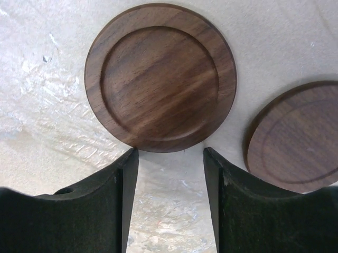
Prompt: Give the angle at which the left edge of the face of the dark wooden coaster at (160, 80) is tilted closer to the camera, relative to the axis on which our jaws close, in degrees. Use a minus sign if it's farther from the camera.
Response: -1

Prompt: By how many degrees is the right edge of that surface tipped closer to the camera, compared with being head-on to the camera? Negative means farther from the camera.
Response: 4

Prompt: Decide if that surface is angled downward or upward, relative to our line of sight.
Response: Downward.

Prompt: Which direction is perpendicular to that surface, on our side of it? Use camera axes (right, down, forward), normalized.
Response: [-0.03, 0.48, -0.88]

